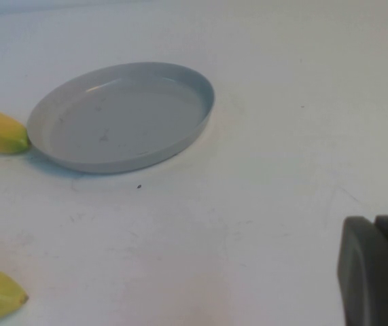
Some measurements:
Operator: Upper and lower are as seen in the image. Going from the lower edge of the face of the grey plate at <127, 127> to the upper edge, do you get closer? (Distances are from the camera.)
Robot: no
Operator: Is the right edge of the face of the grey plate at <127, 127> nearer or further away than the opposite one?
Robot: nearer
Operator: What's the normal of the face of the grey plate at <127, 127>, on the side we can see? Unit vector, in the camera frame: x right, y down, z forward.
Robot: [-0.12, -0.76, -0.64]
